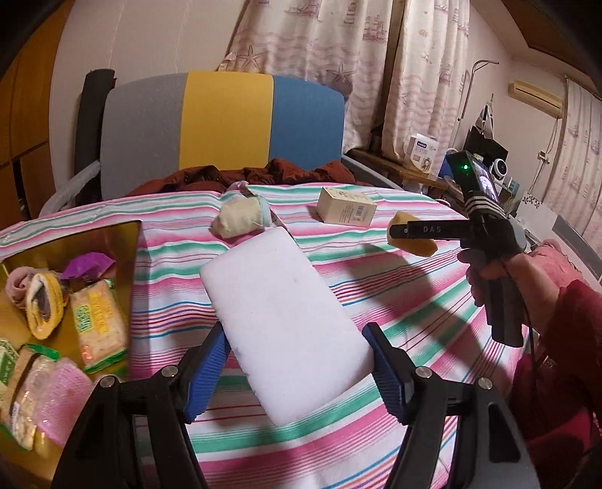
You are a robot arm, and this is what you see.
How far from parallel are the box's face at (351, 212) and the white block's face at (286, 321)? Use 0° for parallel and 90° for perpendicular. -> 70 deg
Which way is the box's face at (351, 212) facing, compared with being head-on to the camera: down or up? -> Down
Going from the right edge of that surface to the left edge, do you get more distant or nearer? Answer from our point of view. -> Nearer
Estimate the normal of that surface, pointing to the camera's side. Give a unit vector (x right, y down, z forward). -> x=0.25, y=0.55, z=-0.80
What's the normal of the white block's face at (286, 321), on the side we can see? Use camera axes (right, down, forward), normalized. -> x=-0.01, y=-0.57, z=-0.82
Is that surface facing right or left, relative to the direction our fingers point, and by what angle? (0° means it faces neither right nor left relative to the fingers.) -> 3 deg left
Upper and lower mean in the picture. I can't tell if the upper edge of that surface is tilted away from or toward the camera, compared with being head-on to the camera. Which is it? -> Away from the camera
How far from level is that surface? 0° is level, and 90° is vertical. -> 26 deg
